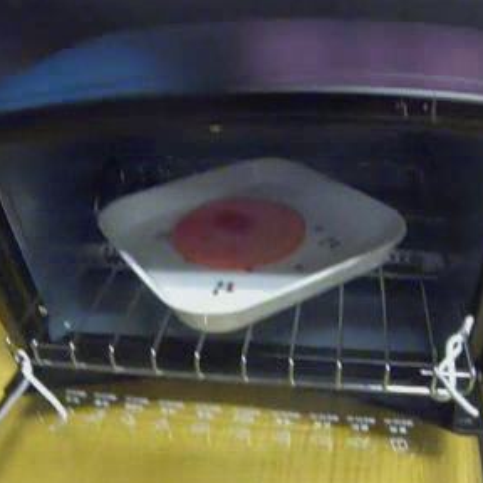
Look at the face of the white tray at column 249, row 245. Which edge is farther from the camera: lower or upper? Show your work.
Normal (right, down, forward): x=-0.12, y=-0.83, z=-0.54
Result: Upper
